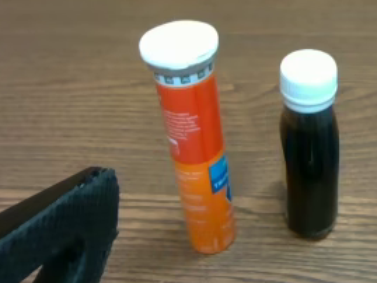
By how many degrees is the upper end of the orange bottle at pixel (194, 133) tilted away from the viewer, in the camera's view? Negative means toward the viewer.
-45
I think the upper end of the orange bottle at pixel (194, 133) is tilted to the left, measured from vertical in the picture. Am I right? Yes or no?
Yes
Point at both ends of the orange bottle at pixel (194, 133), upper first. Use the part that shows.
(176, 21) and (214, 253)
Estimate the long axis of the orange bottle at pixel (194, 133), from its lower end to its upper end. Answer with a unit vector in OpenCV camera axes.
[-0.14, -0.72, -0.68]
